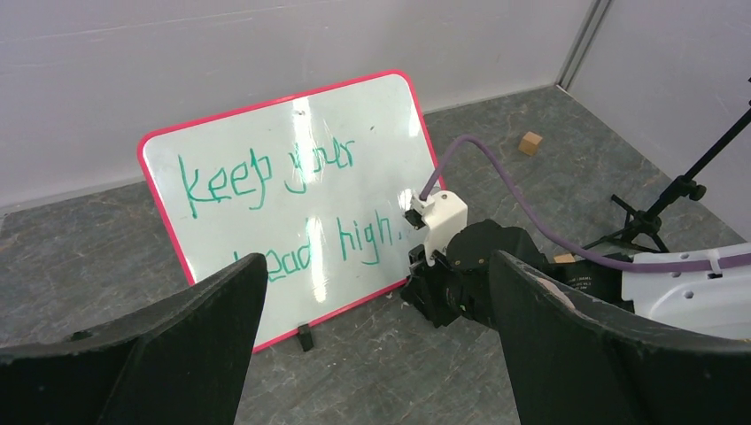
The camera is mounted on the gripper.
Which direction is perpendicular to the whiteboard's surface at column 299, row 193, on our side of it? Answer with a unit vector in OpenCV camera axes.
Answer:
x=0.28, y=0.05, z=-0.96
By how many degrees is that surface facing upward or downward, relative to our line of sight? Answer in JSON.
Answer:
{"direction": "none", "degrees": 0}
